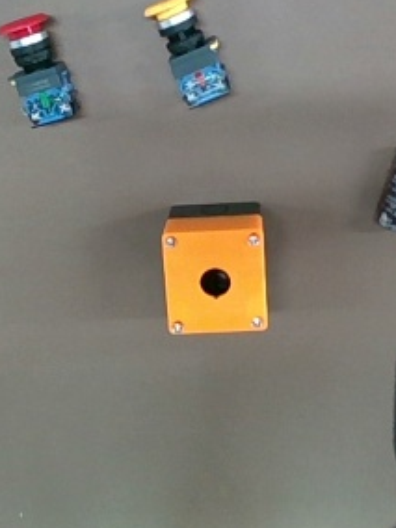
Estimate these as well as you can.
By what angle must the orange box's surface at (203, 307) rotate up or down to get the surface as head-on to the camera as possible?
turn it 25 deg up
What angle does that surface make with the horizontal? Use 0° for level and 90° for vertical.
1 deg
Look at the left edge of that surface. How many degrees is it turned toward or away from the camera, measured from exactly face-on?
4 deg away from the camera
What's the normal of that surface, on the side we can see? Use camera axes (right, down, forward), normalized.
[-0.06, 0.37, -0.92]
